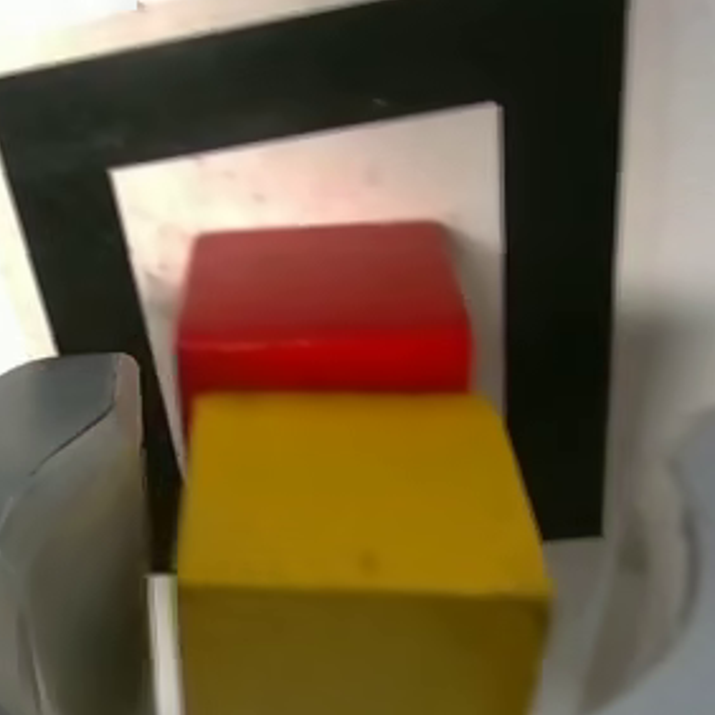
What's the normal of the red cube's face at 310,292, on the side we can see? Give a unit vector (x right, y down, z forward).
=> (-0.01, -0.86, -0.50)
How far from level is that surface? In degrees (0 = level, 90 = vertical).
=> 89°
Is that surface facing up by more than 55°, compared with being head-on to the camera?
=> yes
